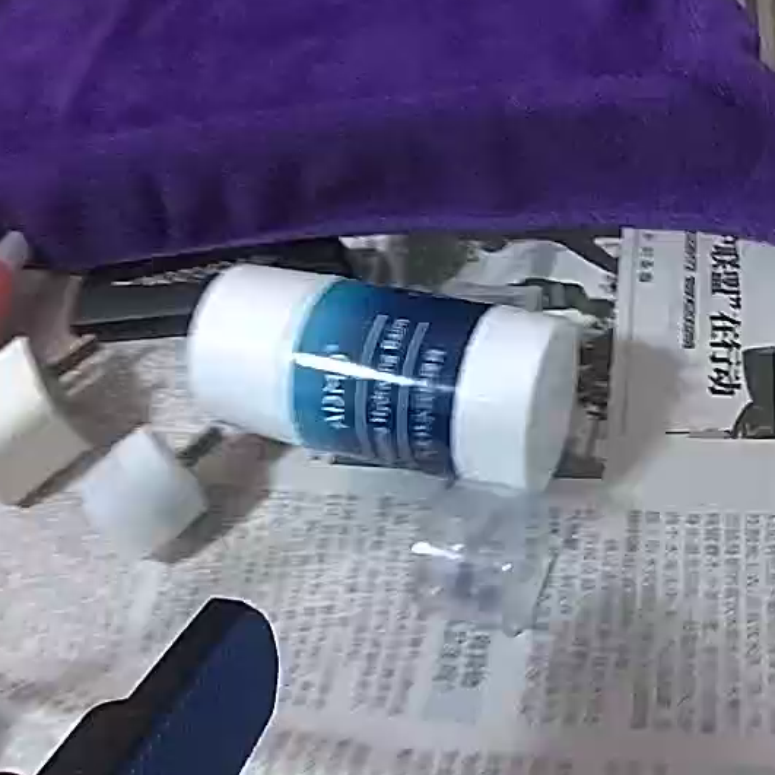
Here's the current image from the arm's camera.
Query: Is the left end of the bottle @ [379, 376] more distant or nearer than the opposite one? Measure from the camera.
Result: more distant
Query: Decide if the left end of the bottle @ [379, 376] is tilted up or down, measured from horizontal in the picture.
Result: up
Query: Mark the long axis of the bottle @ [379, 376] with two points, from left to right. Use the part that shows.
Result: [191, 323] and [569, 427]
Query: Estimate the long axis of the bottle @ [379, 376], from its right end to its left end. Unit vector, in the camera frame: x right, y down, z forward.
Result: (-0.89, -0.24, 0.40)
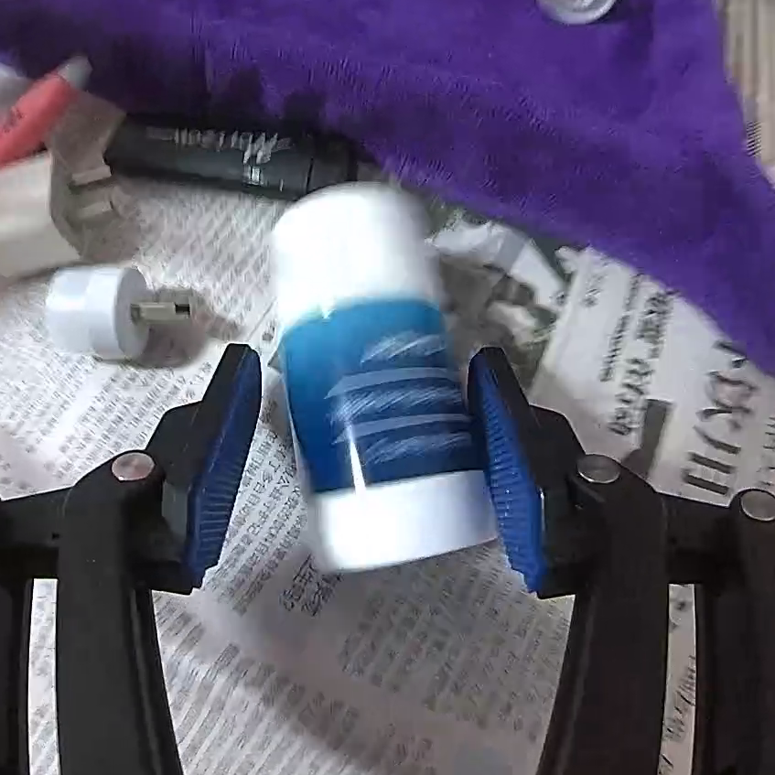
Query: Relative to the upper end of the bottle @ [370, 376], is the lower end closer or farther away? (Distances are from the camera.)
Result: closer
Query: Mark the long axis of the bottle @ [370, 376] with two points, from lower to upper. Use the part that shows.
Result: [405, 564] and [338, 186]
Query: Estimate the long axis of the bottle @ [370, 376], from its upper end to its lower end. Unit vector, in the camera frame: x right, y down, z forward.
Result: (0.18, 0.96, -0.20)
